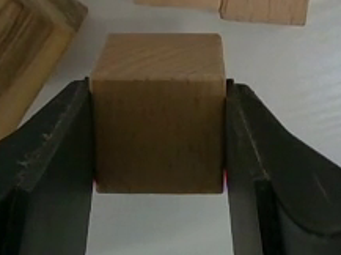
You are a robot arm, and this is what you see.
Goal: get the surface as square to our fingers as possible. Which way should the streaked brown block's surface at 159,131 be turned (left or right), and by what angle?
0 degrees
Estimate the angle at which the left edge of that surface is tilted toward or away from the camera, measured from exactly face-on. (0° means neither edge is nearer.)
Away by 2 degrees
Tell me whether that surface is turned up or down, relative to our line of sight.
Down
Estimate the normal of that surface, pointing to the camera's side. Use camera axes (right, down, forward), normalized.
[-0.01, 0.49, -0.87]
